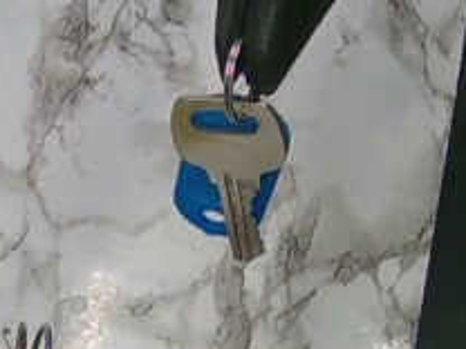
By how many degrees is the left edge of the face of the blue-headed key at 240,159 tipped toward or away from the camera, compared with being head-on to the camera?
6° away from the camera.
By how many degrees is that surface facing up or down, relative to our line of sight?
34° down.
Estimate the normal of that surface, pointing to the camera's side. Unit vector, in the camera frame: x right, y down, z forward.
[-0.10, 0.56, -0.82]
